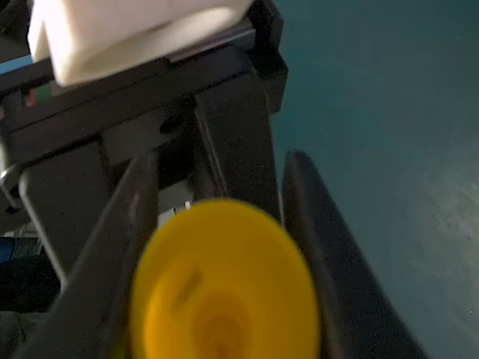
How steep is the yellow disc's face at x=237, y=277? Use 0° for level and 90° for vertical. 59 degrees
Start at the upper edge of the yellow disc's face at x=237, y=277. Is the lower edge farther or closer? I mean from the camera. Farther
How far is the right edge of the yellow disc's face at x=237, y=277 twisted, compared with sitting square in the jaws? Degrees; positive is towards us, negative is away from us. 3
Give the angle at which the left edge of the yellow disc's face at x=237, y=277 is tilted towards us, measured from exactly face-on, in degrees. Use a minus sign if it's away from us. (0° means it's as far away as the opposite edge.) 0
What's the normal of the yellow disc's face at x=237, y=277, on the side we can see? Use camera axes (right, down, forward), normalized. x=0.01, y=0.08, z=-1.00
